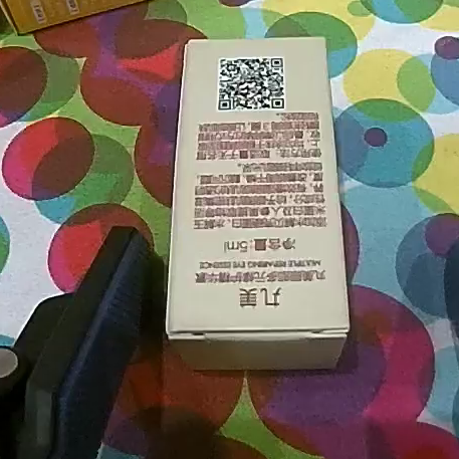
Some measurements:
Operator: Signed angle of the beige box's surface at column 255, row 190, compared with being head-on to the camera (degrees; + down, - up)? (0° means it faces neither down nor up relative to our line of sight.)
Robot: -28
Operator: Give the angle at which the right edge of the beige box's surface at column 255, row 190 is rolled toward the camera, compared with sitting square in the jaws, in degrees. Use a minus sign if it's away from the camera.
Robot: 2
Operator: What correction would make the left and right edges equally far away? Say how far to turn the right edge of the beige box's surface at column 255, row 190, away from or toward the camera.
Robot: Turn it away from the camera by 6°.
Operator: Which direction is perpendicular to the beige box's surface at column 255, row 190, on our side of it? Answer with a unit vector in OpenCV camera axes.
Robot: (-0.12, -0.41, -0.90)
